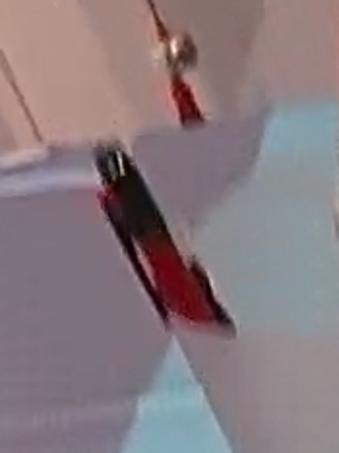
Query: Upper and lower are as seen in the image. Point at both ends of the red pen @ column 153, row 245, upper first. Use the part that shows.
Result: column 95, row 149 and column 212, row 341
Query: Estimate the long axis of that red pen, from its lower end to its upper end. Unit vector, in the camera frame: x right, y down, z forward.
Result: [-0.47, -0.79, -0.40]
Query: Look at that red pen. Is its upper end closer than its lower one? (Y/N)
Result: Y
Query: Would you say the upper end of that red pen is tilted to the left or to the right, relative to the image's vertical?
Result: to the left
